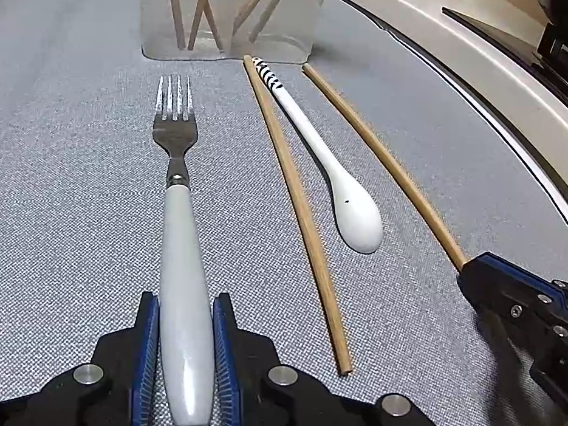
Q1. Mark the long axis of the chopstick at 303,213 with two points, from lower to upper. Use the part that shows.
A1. 346,374 and 245,55

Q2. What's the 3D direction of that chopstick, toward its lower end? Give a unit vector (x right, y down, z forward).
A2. (0.20, 0.73, -0.65)

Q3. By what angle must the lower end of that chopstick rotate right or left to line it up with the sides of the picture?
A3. Turn it 18 deg left.

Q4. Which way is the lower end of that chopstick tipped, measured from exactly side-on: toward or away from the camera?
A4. Toward the camera.

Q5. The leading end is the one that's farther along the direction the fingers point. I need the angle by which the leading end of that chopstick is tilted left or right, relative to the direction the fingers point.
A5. 2 deg left.

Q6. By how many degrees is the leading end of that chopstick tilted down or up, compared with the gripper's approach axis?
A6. 31 deg up.

